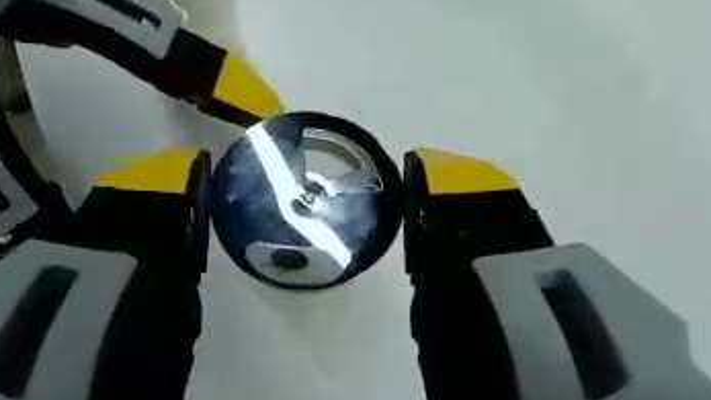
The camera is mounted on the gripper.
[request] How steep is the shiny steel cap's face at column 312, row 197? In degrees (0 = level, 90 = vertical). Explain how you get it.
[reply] Normal (right, down, forward): x=0.18, y=-0.08, z=-0.98
Up: x=0.13, y=-0.15, z=-0.98
Result: 5 deg
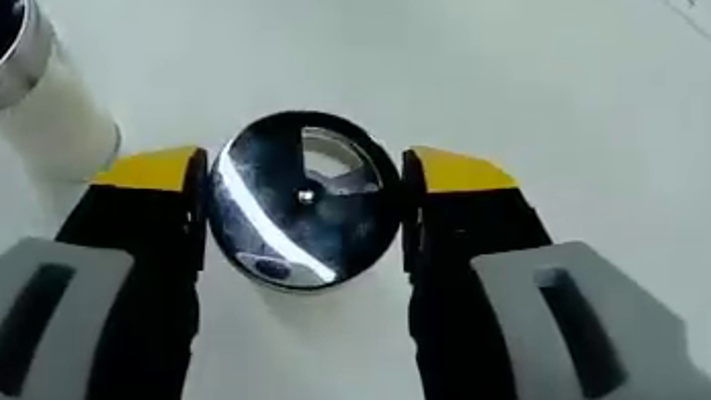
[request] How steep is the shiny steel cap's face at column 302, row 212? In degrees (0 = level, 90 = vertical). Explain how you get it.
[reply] Normal (right, down, forward): x=0.18, y=-0.35, z=-0.92
Up: x=0.17, y=-0.19, z=-0.97
Result: 10 deg
